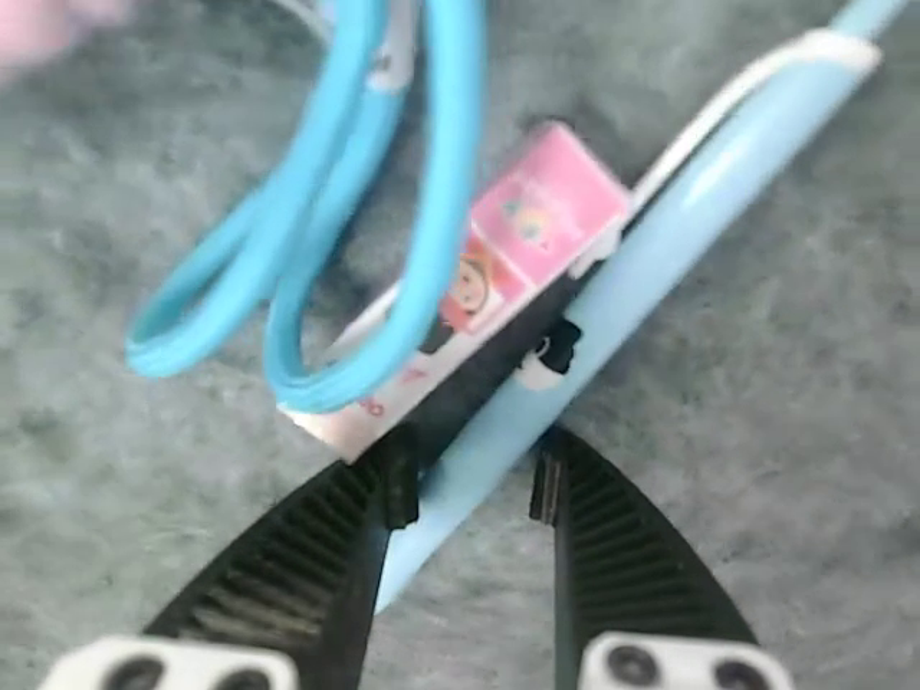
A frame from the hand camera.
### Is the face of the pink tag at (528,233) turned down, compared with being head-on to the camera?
Yes.

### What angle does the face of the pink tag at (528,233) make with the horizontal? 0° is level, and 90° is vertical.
4°.

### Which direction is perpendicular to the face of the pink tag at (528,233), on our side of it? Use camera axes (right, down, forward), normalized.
[-0.08, 0.35, -0.93]

